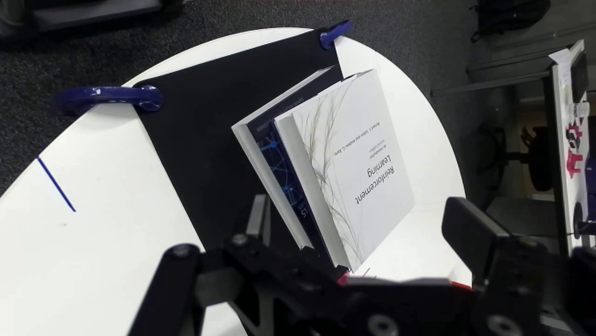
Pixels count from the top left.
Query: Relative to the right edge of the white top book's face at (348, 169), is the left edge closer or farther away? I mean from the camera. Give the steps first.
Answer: Normal (right, down, forward): (0.64, -0.01, -0.77)
Result: closer
